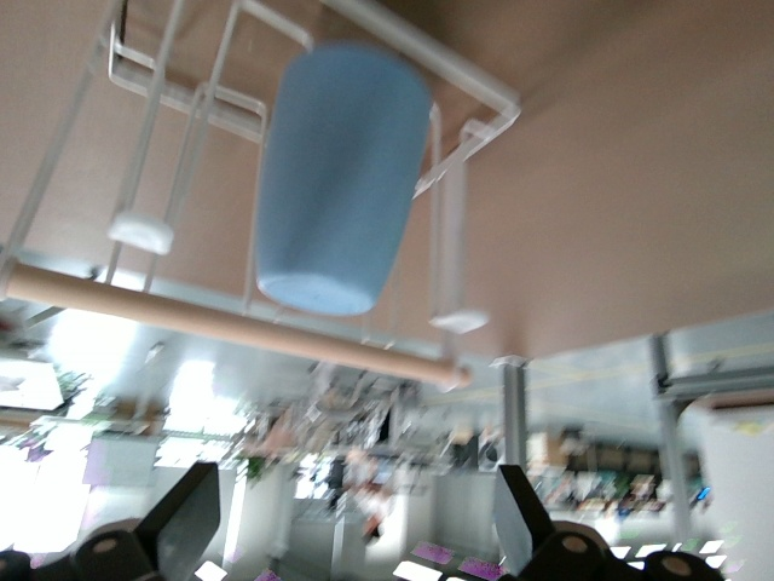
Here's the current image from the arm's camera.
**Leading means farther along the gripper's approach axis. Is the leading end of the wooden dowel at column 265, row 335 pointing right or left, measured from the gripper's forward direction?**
Right.

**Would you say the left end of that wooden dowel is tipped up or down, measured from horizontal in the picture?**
Up.

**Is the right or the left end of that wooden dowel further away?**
The right end.

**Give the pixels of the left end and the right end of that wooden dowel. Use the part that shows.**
column 9, row 278 and column 472, row 380

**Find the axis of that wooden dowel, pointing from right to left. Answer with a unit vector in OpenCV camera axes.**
x=-0.83, y=-0.26, z=-0.50

